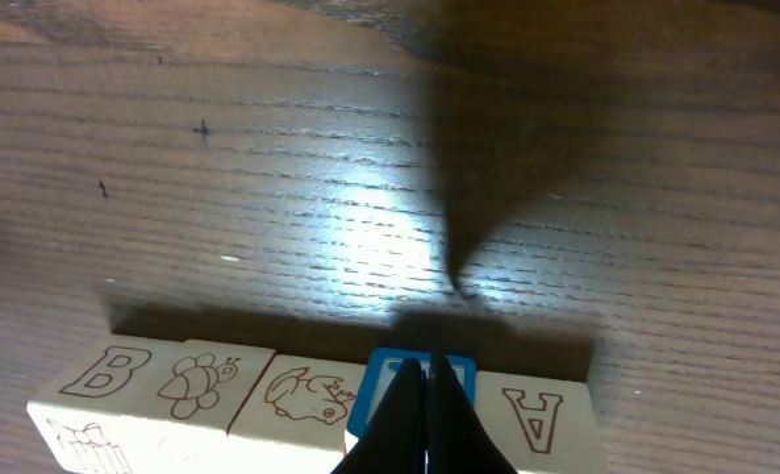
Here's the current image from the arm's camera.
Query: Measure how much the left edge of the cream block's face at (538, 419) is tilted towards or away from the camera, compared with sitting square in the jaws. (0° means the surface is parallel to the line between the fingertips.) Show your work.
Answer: Normal (right, down, forward): [0.01, -0.89, -0.46]
Line between the fingertips: [1.00, 0.01, -0.07]
Result: towards the camera by 2°
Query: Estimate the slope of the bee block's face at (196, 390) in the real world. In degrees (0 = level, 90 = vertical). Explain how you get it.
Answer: Normal (right, down, forward): [-0.03, -0.88, -0.47]
Up: [-0.22, 0.45, -0.87]
Result: 89°
